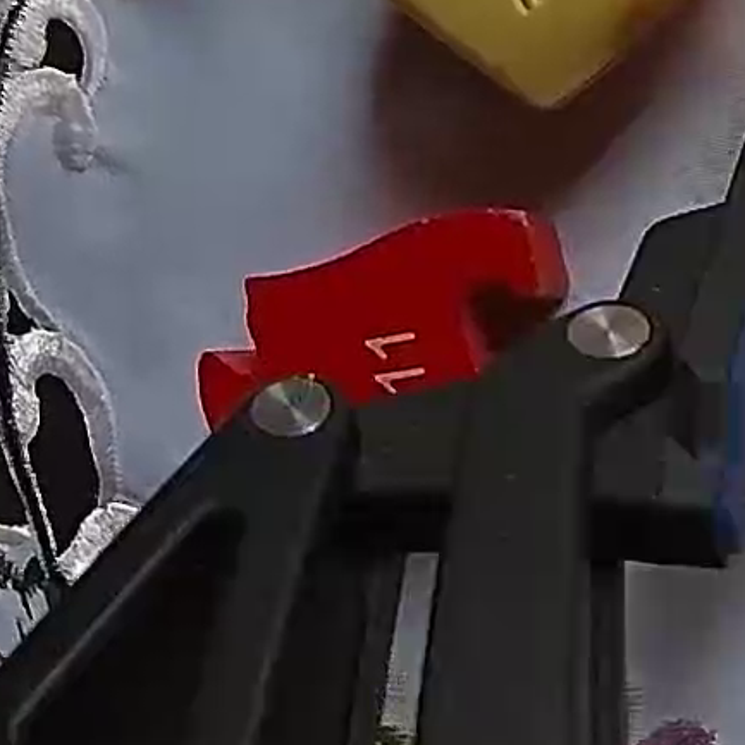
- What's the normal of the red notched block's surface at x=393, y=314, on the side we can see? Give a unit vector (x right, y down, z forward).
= [-0.38, 0.07, -0.92]
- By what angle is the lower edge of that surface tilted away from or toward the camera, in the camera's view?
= 1° away from the camera
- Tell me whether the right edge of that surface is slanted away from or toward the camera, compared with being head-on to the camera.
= toward the camera
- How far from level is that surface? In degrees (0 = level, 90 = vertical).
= 4°
